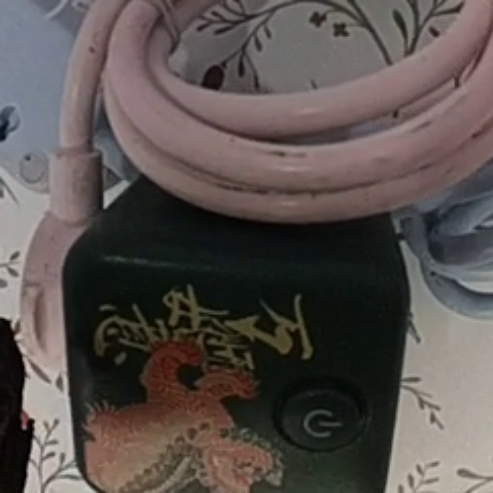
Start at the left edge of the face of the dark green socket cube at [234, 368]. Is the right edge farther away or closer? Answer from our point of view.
Closer

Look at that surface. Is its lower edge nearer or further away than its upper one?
Further away

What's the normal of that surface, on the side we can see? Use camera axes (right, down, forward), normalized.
x=-0.11, y=0.31, z=-0.94

